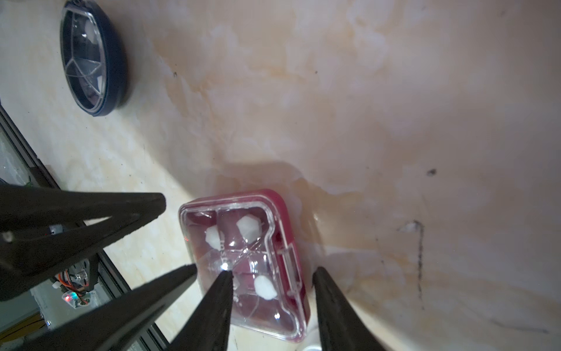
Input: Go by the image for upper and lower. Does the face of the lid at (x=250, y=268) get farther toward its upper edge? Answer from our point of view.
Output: no
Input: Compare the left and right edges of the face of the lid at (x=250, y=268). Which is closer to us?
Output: the right edge
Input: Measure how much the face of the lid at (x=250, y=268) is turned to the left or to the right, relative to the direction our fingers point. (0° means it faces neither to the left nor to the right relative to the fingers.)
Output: to the left by 29 degrees
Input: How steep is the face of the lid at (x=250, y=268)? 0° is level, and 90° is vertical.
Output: 3 degrees
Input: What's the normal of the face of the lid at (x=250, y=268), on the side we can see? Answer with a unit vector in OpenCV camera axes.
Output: [-0.46, 0.16, -0.88]
